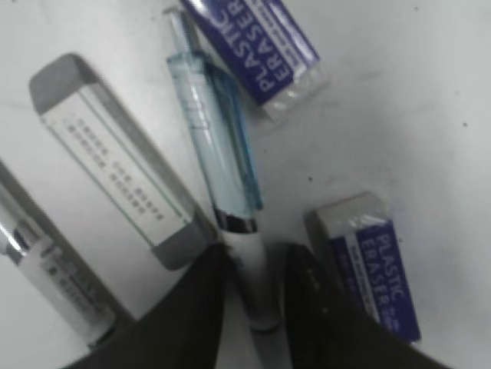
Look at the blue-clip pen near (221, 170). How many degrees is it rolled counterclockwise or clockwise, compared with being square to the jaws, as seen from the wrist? 16° counterclockwise
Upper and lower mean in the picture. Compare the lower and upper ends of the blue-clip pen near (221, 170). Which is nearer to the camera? upper
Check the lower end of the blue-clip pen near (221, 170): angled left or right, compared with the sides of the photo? right
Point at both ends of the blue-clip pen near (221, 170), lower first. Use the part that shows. (268, 330) and (173, 7)
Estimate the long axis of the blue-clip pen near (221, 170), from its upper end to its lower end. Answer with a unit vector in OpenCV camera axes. (0.26, 0.93, 0.25)
